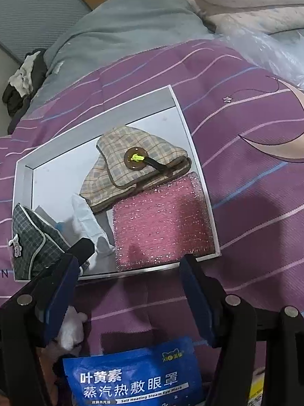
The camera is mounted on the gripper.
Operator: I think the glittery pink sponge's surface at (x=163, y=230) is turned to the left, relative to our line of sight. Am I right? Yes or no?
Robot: Yes
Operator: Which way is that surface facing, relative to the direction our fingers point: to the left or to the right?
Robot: Left
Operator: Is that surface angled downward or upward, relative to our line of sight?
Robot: Up
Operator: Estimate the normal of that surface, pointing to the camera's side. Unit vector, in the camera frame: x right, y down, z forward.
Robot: [-0.37, -0.27, -0.89]
